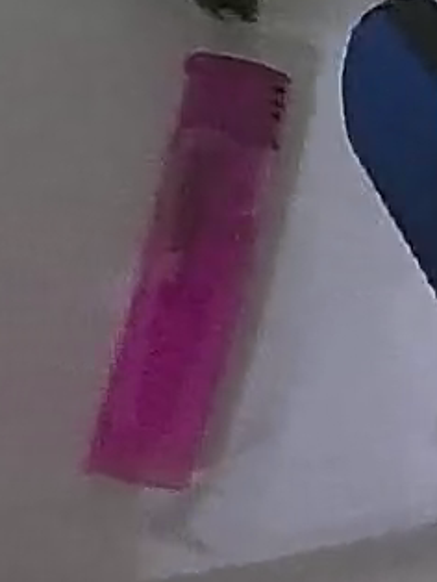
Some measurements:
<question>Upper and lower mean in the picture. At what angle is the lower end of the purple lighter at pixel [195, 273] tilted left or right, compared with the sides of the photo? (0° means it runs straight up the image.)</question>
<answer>14 degrees left</answer>
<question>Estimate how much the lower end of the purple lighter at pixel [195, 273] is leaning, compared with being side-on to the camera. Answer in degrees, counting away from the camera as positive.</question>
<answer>-4</answer>
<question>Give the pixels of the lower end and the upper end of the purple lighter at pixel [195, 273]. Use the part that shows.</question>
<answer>[136, 484] and [243, 57]</answer>
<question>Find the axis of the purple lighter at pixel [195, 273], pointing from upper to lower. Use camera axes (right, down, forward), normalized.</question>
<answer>x=-0.20, y=0.98, z=-0.05</answer>
